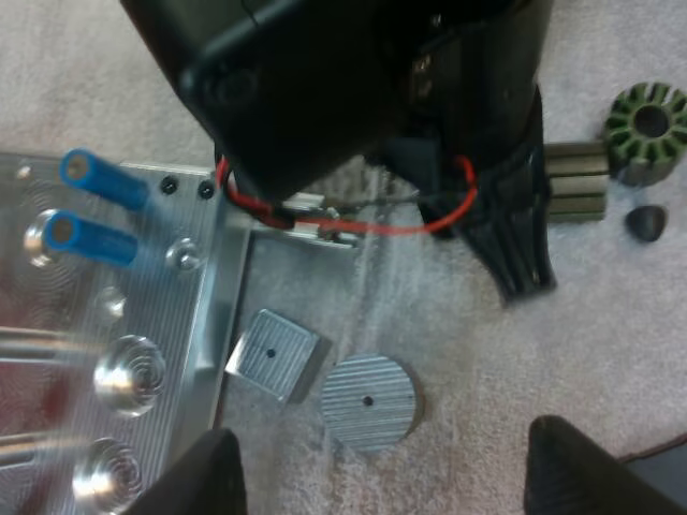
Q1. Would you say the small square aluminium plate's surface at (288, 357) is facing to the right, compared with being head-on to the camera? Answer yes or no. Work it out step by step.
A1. Normal (right, down, forward): [-0.28, -0.15, -0.95]
Result: no

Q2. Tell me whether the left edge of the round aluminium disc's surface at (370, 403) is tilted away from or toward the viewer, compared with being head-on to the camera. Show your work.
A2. Normal (right, down, forward): [-0.27, -0.16, -0.95]
Result: away

